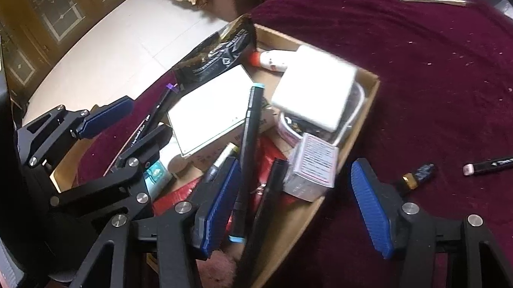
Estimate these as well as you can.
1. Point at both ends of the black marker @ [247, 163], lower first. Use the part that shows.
[237, 243] and [260, 83]
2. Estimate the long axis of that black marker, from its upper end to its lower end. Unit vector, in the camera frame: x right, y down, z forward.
x=-0.14, y=0.96, z=-0.24
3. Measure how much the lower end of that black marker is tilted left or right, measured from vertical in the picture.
8° left
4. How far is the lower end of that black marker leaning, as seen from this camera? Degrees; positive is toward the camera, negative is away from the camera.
10
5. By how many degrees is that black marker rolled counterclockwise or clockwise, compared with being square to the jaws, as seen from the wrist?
6° clockwise
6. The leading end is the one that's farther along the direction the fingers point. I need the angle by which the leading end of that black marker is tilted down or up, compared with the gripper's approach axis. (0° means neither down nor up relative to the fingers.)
50° up
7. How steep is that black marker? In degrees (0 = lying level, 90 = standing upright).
7°
